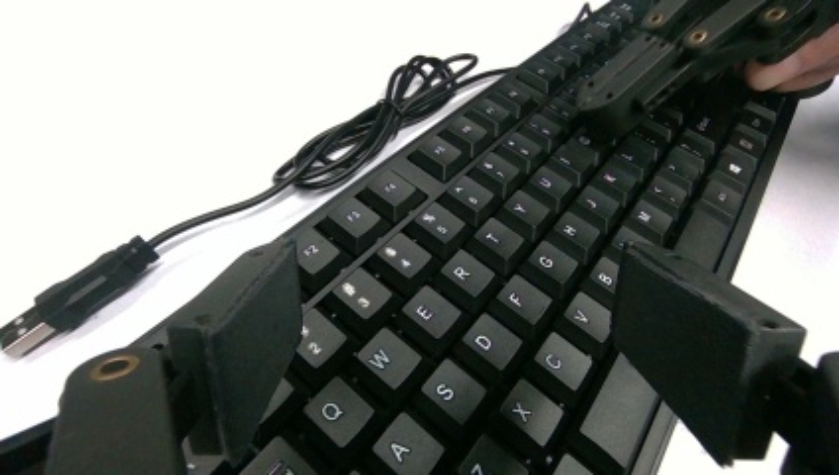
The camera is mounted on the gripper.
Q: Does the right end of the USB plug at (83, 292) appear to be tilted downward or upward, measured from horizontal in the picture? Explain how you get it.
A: Ends: right (149, 245); left (1, 349)
Result: Upward
